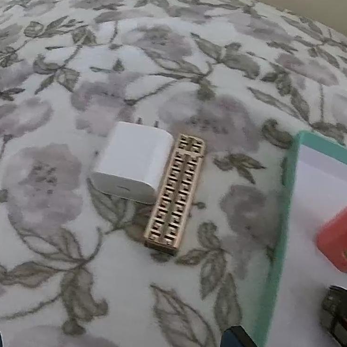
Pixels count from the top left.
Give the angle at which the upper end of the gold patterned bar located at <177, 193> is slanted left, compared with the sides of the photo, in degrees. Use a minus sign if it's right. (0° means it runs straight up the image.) -16
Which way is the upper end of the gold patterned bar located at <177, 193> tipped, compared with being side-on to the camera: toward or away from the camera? Away from the camera.
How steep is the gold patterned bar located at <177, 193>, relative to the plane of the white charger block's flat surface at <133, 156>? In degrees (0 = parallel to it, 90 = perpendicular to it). 1°.
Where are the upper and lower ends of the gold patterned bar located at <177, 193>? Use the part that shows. <192, 135> and <160, 250>
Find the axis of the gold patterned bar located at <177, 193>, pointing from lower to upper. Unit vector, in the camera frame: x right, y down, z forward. x=0.25, y=-0.82, z=0.51
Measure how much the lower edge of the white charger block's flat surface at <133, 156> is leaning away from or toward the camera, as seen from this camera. Toward the camera by 33°.
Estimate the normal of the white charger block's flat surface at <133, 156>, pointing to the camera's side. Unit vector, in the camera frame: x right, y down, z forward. x=0.06, y=-0.49, z=-0.87
